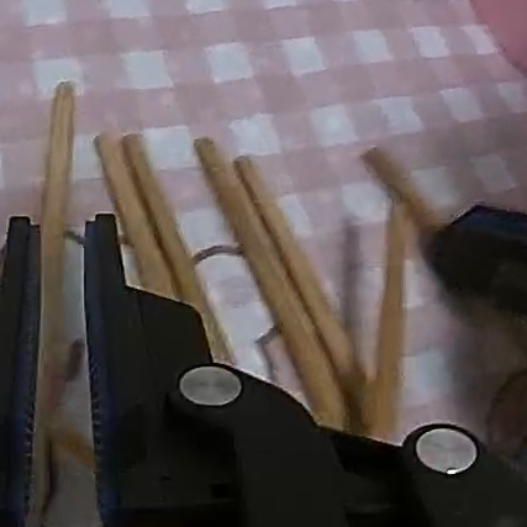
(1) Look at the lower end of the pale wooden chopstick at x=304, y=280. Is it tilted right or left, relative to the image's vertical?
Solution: right
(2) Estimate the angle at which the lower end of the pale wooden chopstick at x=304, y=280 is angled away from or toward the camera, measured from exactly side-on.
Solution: 12 deg toward
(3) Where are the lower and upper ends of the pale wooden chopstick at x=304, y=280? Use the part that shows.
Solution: x=365, y=404 and x=240, y=156
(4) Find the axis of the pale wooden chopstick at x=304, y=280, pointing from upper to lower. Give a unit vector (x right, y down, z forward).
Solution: [0.44, 0.87, -0.24]
